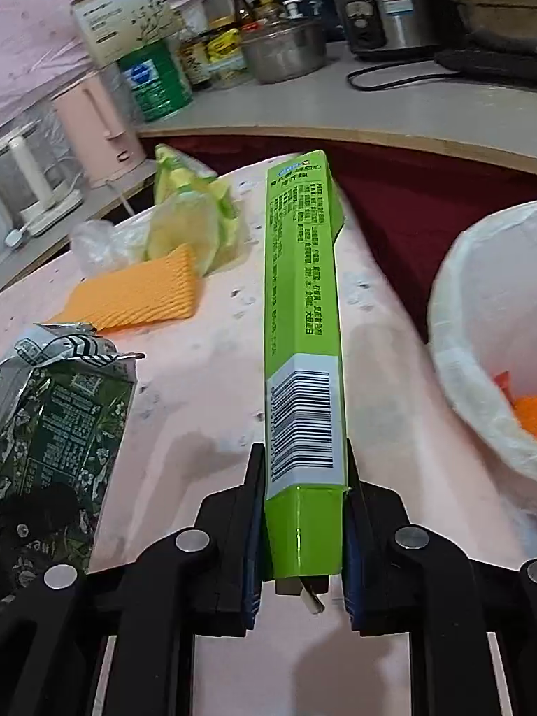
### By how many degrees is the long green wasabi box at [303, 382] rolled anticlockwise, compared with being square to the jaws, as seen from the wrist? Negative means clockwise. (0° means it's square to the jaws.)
0

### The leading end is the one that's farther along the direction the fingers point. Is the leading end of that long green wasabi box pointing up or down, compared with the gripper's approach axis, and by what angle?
47 degrees up

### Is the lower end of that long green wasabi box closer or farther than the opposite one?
closer

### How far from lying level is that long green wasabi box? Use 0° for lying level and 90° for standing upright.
15 degrees

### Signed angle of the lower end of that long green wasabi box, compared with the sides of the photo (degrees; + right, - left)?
0

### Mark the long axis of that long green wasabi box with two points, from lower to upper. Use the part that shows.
[304, 613] and [303, 150]

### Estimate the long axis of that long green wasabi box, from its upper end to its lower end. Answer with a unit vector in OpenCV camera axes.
[-0.04, 0.89, -0.45]

